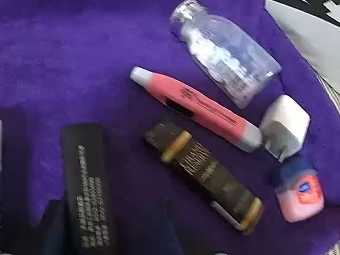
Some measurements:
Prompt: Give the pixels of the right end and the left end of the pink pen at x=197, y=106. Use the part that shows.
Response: x=260, y=145 and x=132, y=70

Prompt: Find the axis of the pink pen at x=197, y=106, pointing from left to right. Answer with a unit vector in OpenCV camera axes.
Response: [0.87, 0.49, 0.05]

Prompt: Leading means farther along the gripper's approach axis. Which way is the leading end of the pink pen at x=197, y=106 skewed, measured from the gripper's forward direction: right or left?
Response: Left

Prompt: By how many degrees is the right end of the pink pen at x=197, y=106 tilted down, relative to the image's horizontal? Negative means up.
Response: 30

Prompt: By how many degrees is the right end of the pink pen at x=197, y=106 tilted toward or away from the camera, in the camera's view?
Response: 6° away

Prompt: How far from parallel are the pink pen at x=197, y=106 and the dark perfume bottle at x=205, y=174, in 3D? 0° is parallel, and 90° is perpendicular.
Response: 14°

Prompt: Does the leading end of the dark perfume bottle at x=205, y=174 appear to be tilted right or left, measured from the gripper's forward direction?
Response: Left

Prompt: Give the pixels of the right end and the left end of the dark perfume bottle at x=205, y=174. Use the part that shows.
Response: x=257, y=223 and x=152, y=125

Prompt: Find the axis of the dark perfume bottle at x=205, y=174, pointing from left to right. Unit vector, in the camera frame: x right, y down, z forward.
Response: [0.74, 0.66, -0.09]

